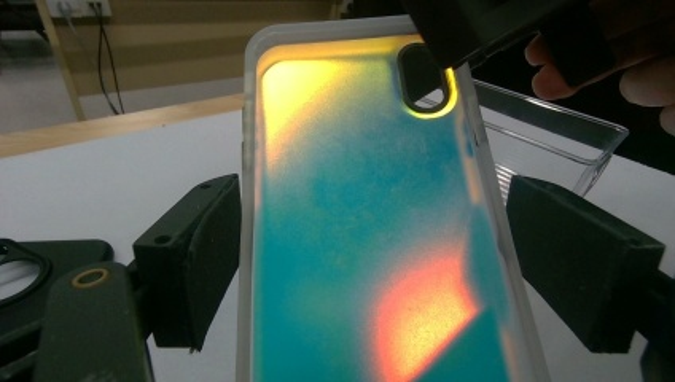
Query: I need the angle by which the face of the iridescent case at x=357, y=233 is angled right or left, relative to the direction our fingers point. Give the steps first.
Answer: Normal (right, down, forward): [-0.03, -0.35, -0.94]
Fingers: [0.00, -0.30, 0.95]
Result: 2 deg left
